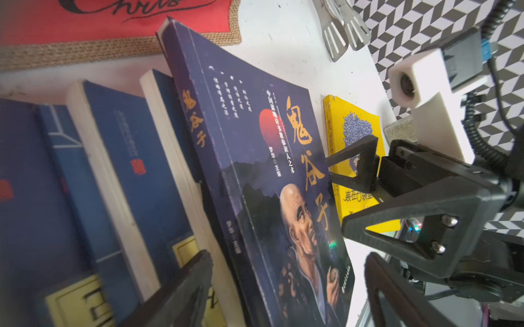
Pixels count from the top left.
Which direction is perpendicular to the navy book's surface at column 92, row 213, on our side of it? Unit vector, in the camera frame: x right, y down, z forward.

[0.62, -0.24, -0.75]

